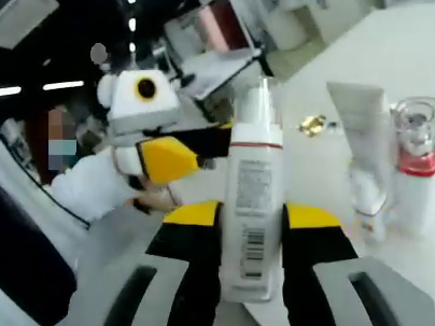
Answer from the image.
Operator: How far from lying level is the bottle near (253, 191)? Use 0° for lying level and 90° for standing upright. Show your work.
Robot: Ends: upper (257, 77); lower (248, 302)
Axis, lower to upper (right, down, forward): [0.09, -0.98, 0.19]
Up: [-0.53, -0.70, -0.48]
Result: 33 degrees
